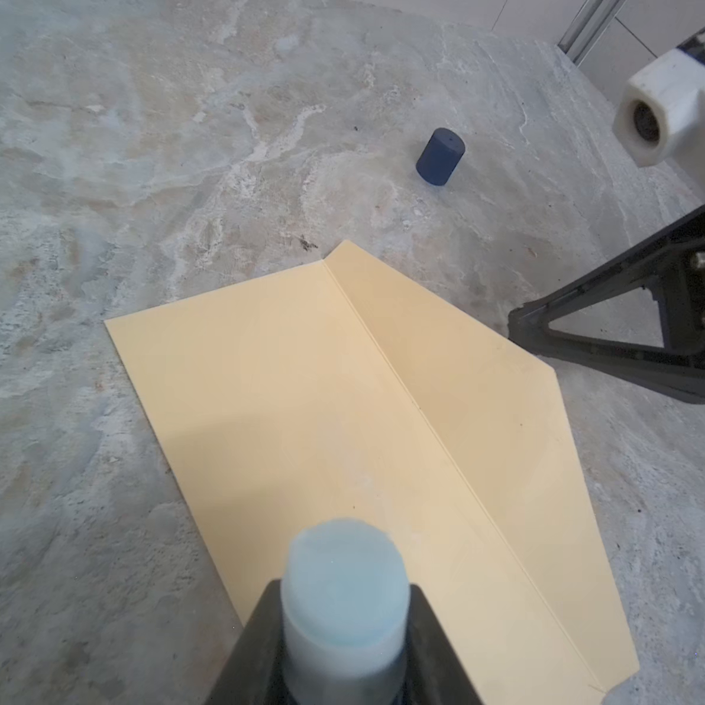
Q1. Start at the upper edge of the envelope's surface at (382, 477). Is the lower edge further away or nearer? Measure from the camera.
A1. Nearer.

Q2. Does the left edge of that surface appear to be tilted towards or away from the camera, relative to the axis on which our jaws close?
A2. Towards the camera.

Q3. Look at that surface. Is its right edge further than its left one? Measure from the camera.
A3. Yes.

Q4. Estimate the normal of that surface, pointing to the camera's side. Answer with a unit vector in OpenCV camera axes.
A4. x=0.36, y=-0.50, z=-0.79

